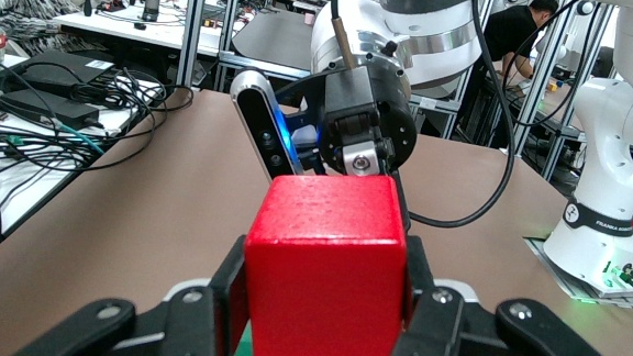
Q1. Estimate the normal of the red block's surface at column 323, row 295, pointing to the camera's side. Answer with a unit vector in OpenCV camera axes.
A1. [-0.10, 0.41, -0.91]

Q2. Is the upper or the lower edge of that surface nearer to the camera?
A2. Upper.

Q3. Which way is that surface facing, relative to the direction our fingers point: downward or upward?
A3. Down.

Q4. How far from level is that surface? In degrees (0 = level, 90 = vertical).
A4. 89 degrees.

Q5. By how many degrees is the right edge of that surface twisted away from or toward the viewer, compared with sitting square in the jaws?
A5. 1 degree toward.

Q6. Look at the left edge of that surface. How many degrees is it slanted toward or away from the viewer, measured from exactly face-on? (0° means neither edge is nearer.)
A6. 6 degrees away.

